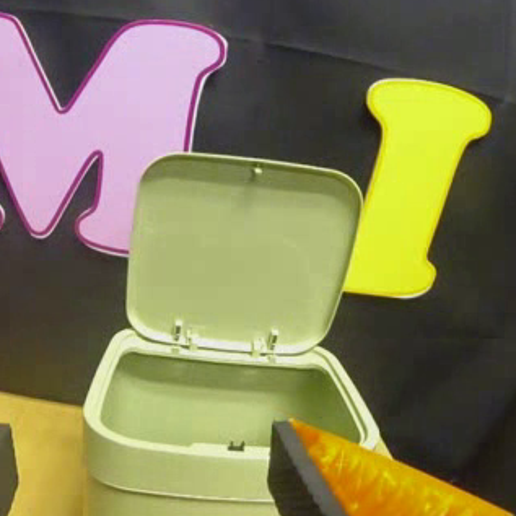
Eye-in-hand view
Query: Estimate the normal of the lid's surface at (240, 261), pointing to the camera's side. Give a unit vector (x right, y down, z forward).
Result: (0.07, 0.39, -0.92)
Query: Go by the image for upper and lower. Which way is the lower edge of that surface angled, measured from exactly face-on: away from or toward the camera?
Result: Away
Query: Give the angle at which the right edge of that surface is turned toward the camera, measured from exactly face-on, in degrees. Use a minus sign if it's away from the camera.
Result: -3
